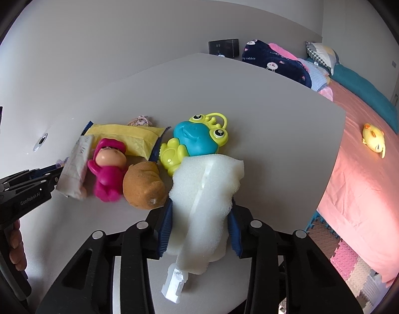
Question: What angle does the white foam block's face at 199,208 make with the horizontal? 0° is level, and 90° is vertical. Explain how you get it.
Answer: Normal (right, down, forward): (-0.31, -0.55, -0.78)
Up: (-0.08, -0.62, -0.78)
Result: 14°

